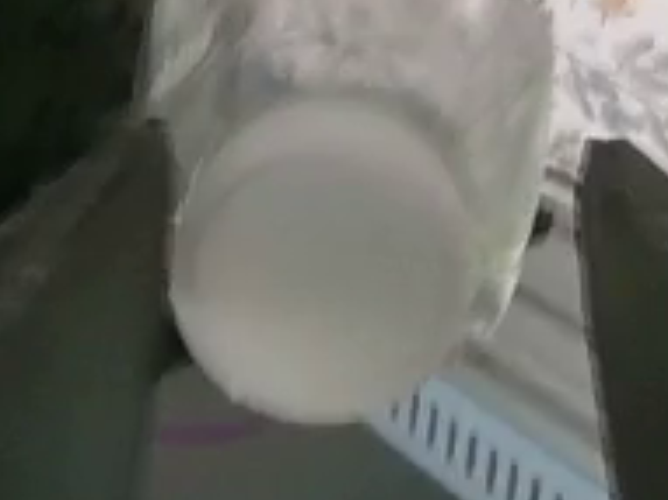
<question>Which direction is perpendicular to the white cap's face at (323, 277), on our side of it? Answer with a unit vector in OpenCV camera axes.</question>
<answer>(-0.07, 0.33, -0.94)</answer>
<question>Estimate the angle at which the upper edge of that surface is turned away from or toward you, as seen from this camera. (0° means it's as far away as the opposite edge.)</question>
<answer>20 deg toward</answer>
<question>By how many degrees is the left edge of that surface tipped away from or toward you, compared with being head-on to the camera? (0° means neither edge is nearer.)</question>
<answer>5 deg away</answer>
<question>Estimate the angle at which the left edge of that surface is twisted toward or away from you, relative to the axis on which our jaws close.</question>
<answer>2 deg away</answer>
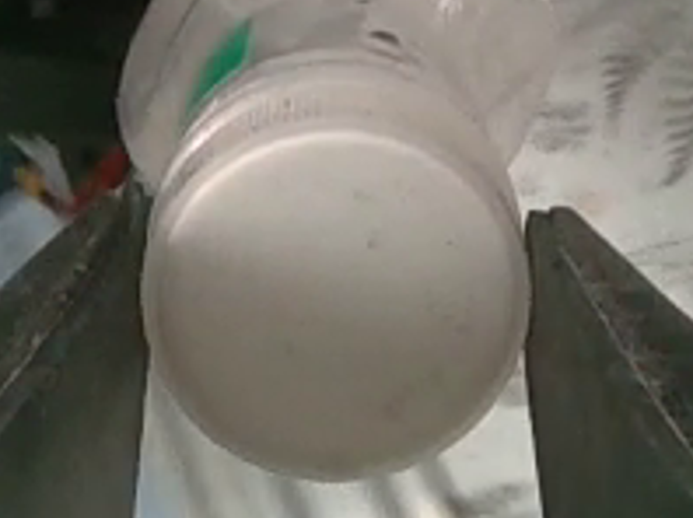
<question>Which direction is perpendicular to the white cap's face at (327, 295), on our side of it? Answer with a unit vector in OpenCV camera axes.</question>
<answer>(0.02, 0.39, -0.92)</answer>
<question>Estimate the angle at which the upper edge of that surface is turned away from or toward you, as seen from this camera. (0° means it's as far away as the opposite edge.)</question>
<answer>24 deg toward</answer>
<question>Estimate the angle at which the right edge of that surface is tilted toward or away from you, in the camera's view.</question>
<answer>0 deg</answer>
